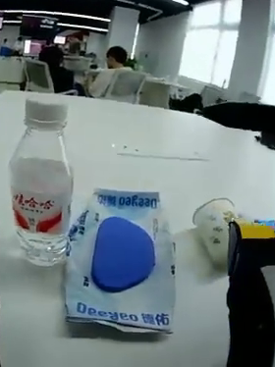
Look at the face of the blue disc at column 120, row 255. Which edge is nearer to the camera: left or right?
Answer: Left
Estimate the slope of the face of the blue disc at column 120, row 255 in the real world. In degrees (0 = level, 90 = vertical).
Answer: 2°
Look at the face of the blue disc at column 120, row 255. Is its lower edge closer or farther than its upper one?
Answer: Closer
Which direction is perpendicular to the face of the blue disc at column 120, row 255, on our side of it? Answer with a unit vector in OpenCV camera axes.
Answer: (0.24, -0.80, -0.55)
